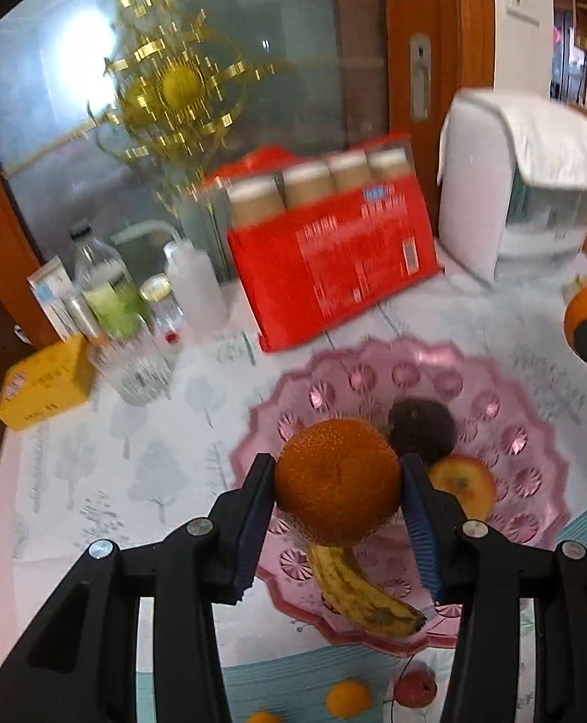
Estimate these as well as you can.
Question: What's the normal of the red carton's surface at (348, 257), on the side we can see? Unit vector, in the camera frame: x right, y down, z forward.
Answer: [0.42, 0.32, -0.85]

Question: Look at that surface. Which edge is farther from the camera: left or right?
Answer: Right

